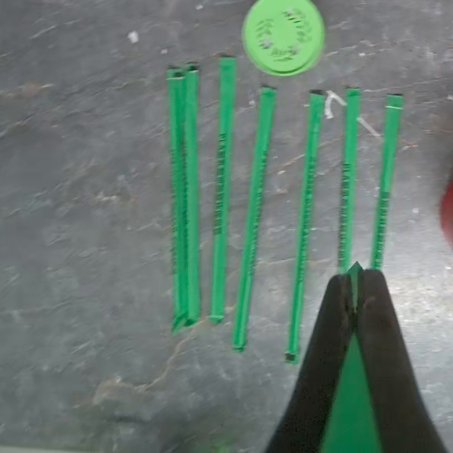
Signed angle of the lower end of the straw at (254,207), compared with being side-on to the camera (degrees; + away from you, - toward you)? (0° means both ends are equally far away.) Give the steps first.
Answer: Ends: lower (237,351); upper (269,87)
Axis, upper to lower (right, down, forward): x=-0.08, y=0.94, z=0.33
Result: 18
